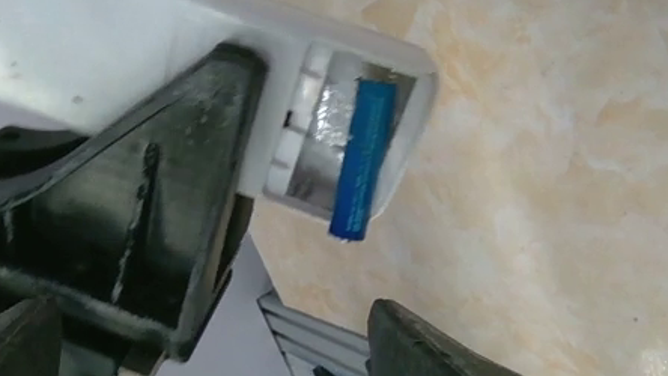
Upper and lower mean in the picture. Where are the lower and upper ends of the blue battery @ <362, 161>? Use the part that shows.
<344, 240> and <381, 80>

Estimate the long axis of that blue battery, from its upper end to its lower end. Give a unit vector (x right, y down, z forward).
x=-0.21, y=0.96, z=0.17

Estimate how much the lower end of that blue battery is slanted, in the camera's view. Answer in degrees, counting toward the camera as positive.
-7

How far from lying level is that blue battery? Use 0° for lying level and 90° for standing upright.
31°.

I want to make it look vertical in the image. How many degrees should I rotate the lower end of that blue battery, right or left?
Turn it 13° right.

